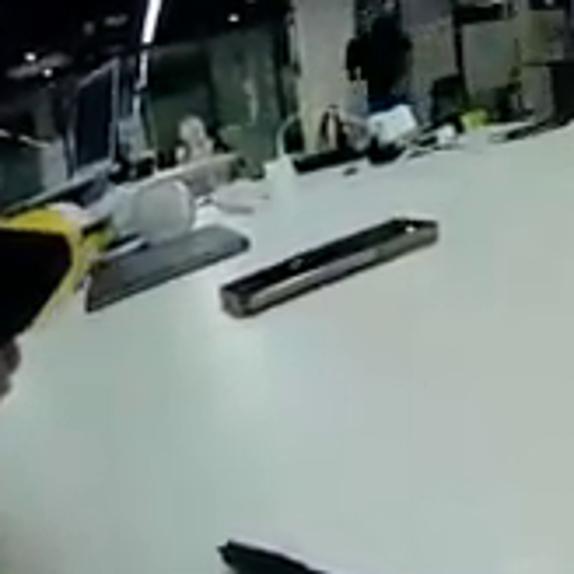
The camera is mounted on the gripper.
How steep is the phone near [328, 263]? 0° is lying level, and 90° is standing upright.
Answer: 1 deg
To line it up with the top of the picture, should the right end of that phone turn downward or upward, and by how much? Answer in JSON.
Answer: {"turn": "down", "degrees": 23}
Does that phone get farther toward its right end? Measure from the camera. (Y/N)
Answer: Y
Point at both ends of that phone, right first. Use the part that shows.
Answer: [436, 221] and [223, 309]
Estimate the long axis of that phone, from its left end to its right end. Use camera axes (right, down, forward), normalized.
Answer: [0.89, -0.35, 0.30]
